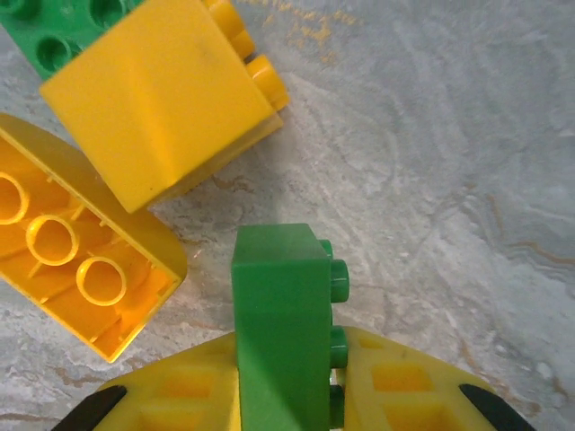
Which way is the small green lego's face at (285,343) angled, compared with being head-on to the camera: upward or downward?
Down
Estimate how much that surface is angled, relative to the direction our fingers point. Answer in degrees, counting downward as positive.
-15
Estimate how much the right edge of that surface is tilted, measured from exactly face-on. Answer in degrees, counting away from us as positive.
5
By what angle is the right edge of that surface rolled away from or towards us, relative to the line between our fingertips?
5° away
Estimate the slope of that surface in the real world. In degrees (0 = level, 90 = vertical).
8°
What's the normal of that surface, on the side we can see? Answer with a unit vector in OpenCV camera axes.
x=0.08, y=0.17, z=-0.98
